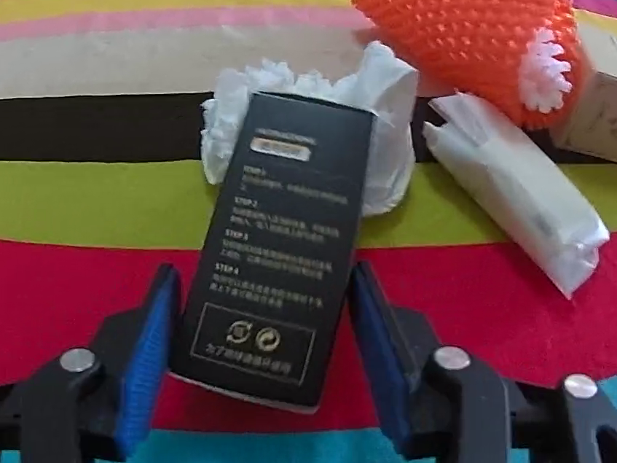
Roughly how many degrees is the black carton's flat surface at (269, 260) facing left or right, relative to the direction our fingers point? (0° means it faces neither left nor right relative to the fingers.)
Left by 3°
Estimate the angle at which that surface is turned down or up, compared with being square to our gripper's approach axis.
Up by 39°
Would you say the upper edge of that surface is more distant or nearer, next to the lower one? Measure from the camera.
More distant
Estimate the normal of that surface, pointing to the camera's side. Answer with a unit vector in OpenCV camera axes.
(0.06, -0.27, -0.96)
